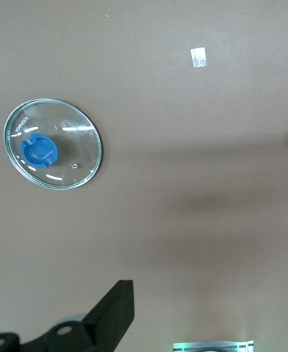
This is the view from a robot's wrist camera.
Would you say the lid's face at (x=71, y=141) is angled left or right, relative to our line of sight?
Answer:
left
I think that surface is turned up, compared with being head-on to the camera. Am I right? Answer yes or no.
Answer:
no
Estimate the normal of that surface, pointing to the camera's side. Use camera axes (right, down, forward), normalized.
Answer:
(-0.25, 0.29, -0.92)
